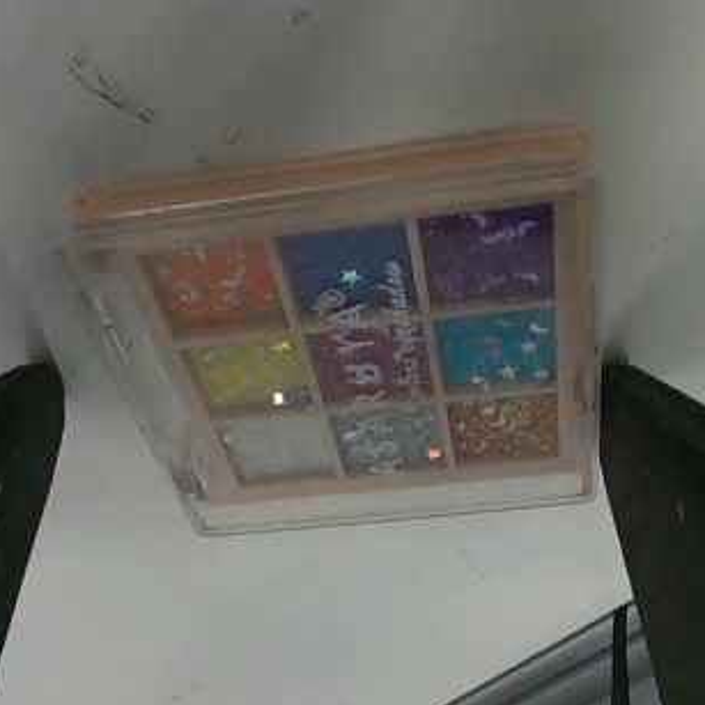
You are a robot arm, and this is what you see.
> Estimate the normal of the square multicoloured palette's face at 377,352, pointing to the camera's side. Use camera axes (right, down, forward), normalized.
[-0.03, 0.73, -0.68]
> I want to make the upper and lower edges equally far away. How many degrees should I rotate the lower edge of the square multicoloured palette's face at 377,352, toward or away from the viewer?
turn it toward the viewer by 47 degrees
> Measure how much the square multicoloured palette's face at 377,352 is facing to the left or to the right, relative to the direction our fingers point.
left by 1 degree
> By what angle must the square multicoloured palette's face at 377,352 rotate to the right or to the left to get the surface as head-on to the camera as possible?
turn it right by 1 degree
